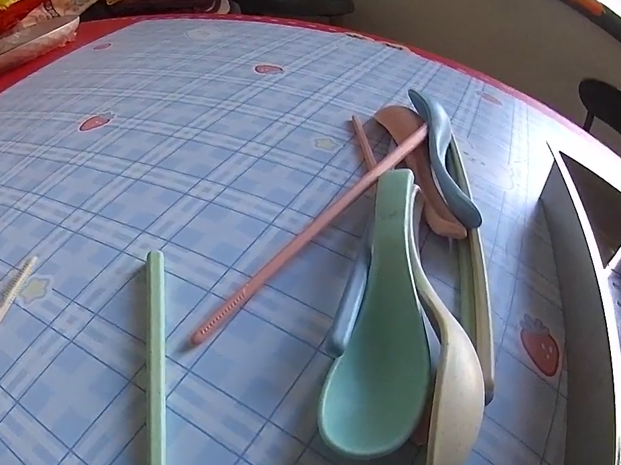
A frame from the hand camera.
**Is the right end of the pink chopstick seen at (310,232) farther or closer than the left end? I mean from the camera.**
Farther

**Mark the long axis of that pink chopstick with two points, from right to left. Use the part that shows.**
(428,127) and (191,342)

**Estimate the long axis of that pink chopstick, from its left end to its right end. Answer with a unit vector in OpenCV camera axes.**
(0.61, -0.57, 0.55)

